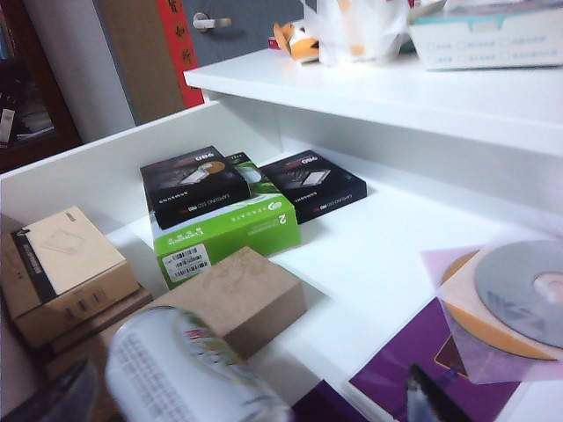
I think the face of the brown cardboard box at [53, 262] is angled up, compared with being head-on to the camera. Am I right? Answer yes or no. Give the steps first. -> Normal (right, down, forward): (-0.15, -0.85, -0.50)
Result: yes
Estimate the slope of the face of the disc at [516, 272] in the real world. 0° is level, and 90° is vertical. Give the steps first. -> Normal (right, down, forward): (-0.29, -0.88, -0.38)
Up: (-0.17, -0.83, -0.52)
Result: 11°
